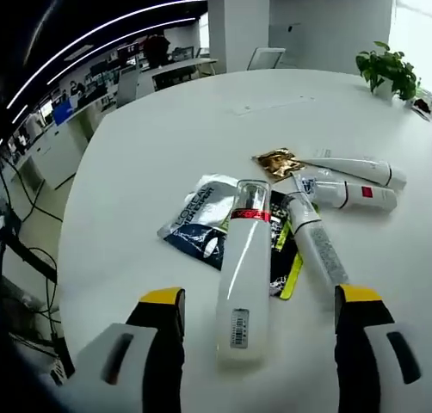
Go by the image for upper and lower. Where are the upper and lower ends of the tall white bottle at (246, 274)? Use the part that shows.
(254, 179) and (240, 367)
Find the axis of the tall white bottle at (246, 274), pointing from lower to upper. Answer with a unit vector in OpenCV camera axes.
x=0.19, y=-0.79, z=0.58
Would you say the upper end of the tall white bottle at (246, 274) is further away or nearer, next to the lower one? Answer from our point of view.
Further away
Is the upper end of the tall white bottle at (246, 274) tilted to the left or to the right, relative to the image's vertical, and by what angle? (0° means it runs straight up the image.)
To the right by 4 degrees
